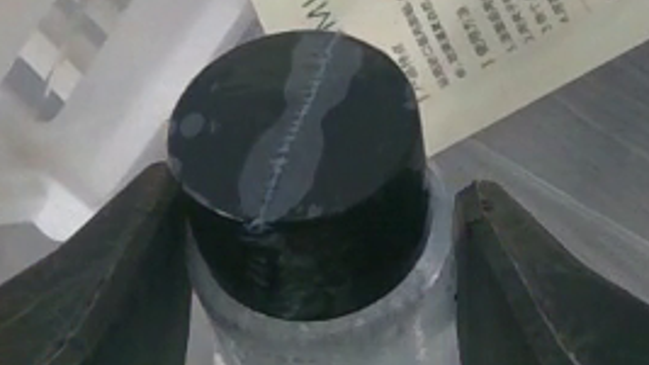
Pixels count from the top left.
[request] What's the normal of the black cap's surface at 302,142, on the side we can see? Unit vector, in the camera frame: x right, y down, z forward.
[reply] [-0.13, -0.51, -0.85]
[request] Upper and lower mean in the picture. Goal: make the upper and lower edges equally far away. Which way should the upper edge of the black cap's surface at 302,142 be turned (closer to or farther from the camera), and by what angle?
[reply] turn it closer to the camera by 33°
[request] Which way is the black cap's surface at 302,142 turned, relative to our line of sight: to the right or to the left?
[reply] left
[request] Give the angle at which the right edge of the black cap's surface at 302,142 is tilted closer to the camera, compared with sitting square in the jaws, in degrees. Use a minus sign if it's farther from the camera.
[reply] 7
